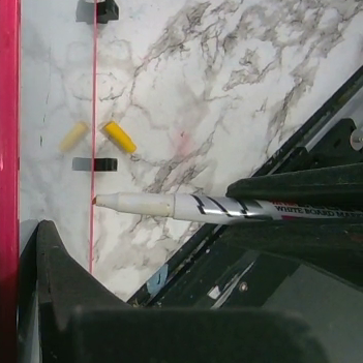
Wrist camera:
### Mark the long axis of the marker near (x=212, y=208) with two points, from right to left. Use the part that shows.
(x=362, y=215) and (x=93, y=202)

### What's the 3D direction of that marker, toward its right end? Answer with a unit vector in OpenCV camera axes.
(1.00, 0.03, -0.07)

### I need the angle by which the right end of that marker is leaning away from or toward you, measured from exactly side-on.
0 degrees

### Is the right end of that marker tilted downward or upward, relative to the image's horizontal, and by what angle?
Down by 3 degrees

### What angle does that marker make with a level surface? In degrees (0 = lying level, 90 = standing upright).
46 degrees

